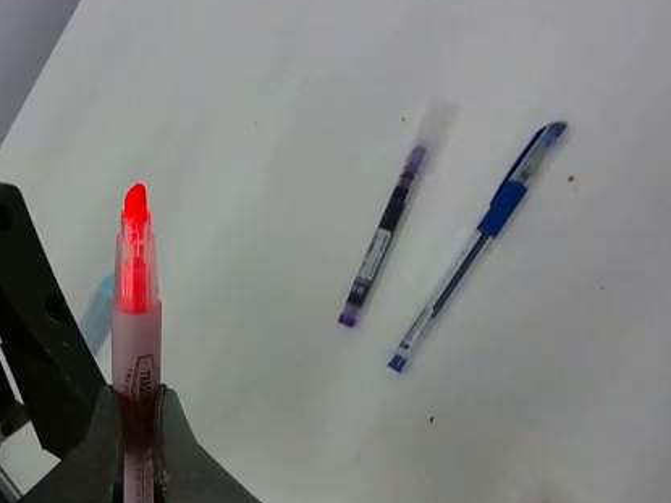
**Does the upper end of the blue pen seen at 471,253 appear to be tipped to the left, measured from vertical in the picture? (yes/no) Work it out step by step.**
Ends: upper 558,121; lower 394,369
Result: no

